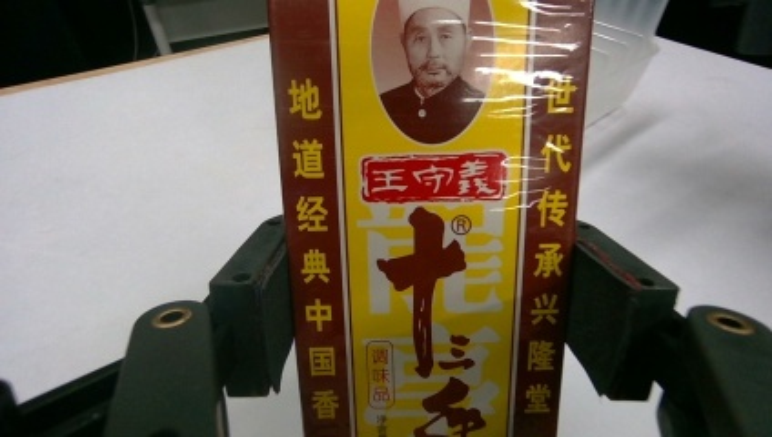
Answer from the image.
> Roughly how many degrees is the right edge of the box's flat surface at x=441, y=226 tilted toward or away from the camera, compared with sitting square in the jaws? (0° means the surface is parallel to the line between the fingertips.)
1 deg away
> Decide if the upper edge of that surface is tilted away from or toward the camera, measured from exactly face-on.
toward
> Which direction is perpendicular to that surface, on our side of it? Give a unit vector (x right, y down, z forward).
[0.01, 0.22, -0.98]
